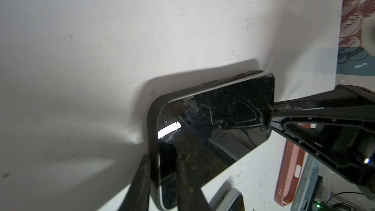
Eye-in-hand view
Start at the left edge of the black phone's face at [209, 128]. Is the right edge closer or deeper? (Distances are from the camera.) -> deeper
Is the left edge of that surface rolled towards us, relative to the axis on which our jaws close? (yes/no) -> yes
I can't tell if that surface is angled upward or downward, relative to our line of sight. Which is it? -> down
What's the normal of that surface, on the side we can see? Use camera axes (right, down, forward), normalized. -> [0.64, 0.25, -0.72]
